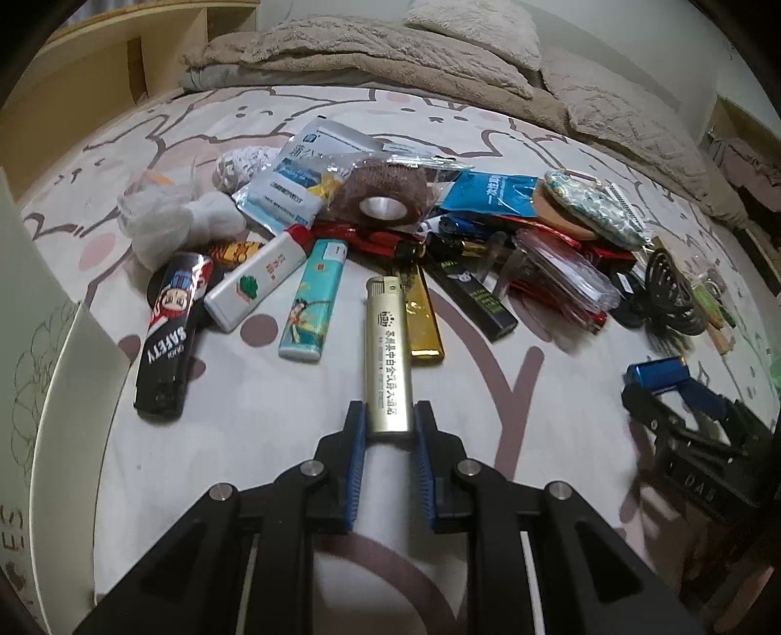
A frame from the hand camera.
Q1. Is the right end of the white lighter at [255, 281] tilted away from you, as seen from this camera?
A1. Yes.

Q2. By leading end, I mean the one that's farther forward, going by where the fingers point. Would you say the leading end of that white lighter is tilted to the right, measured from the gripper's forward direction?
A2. Yes.

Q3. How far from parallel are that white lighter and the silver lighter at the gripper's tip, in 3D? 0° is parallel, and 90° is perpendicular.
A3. 28°.

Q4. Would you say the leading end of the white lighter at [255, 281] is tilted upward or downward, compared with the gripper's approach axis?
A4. Up.

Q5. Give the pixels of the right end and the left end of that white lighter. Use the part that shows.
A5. [297, 242] and [214, 323]

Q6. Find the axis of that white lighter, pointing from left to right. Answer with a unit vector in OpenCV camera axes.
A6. [0.43, -0.68, 0.60]

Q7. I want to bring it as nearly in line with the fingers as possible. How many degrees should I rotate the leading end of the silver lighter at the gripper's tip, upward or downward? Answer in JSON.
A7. {"turn": "down", "degrees": 41}

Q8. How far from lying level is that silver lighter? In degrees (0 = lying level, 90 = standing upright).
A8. 1°.

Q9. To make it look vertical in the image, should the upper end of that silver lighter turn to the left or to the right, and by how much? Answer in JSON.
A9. {"turn": "right", "degrees": 3}

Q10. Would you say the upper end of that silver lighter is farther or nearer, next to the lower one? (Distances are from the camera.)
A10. Farther.

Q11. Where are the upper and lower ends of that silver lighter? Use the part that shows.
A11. [384, 275] and [392, 441]

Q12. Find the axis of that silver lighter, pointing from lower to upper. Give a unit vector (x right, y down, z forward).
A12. [-0.05, -0.79, 0.61]

